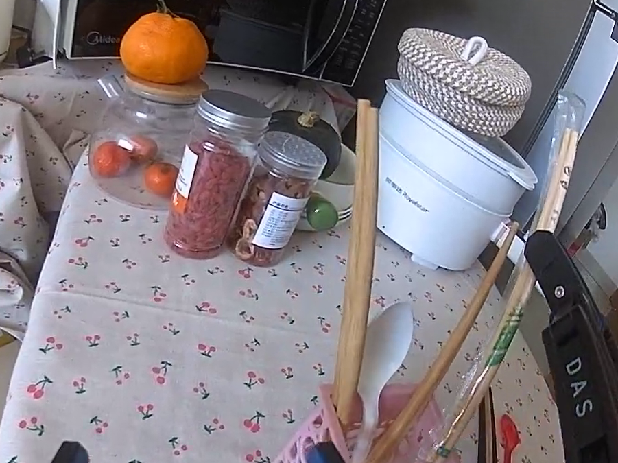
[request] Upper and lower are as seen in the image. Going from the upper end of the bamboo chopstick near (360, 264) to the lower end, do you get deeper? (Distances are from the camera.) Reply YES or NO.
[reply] YES
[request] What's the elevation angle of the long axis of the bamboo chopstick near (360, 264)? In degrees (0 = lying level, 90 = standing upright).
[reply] 65°.
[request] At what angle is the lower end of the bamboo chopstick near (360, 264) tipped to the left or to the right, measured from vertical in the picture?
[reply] To the left by 5°.
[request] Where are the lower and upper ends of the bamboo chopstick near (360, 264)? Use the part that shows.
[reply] (337, 428) and (367, 99)
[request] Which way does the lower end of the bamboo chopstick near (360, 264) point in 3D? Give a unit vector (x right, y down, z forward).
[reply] [-0.03, 0.94, 0.33]
